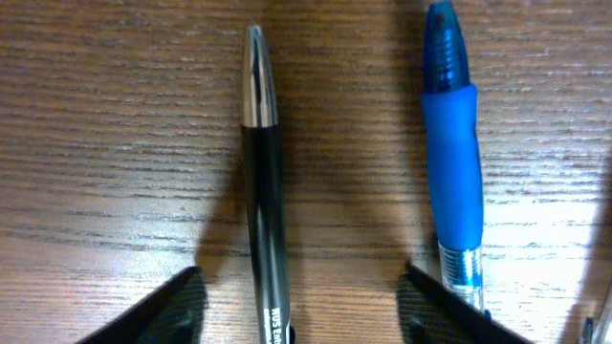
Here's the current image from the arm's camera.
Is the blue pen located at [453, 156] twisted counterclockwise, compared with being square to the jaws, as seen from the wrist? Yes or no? yes
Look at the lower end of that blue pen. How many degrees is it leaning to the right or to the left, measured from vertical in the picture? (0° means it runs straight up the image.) 5 degrees right
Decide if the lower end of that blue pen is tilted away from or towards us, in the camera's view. away
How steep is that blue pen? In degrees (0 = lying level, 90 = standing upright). 5 degrees
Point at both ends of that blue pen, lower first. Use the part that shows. [465, 308] and [439, 1]
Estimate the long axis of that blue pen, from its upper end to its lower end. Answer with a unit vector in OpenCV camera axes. (0.23, 0.92, 0.31)
